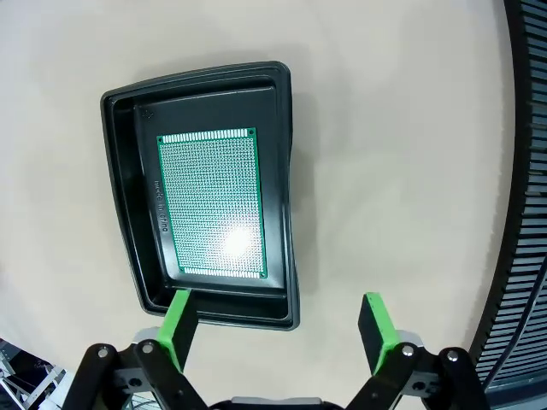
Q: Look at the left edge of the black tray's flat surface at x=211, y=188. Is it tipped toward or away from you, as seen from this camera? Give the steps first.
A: Normal (right, down, forward): x=-0.17, y=0.32, z=-0.93
Result: Away.
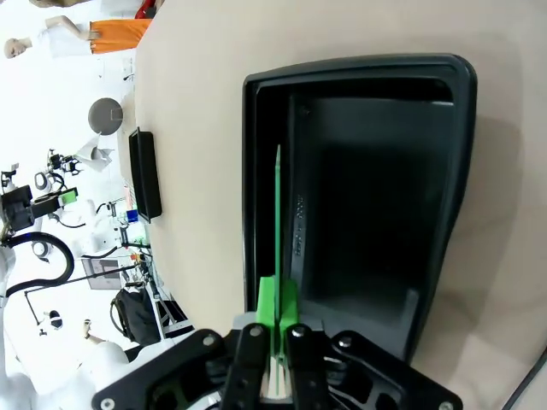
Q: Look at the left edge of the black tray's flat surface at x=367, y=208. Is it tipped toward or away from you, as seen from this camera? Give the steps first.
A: Normal (right, down, forward): x=-0.82, y=0.16, z=-0.55
Result: Away.
